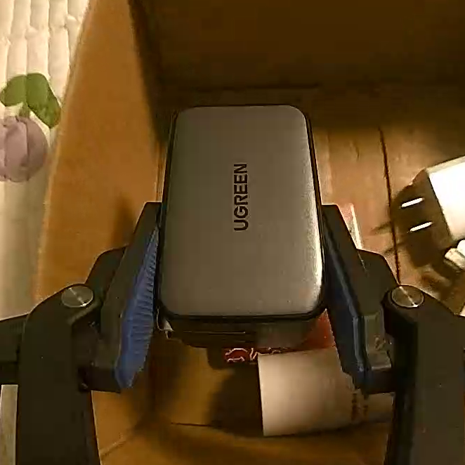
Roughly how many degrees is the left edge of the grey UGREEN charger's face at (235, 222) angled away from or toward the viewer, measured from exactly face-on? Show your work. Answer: Normal (right, down, forward): [-0.05, -0.36, -0.93]
Result: 3 deg away from the viewer
